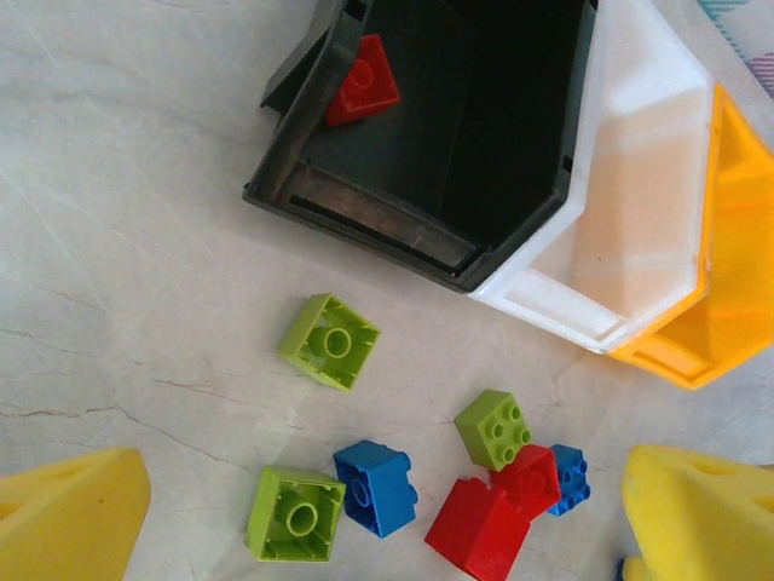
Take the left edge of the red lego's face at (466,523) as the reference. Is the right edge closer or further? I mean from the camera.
closer

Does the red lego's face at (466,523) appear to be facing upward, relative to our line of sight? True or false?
true

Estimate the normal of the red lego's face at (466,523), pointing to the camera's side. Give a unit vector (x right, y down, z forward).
x=-0.62, y=-0.66, z=-0.42

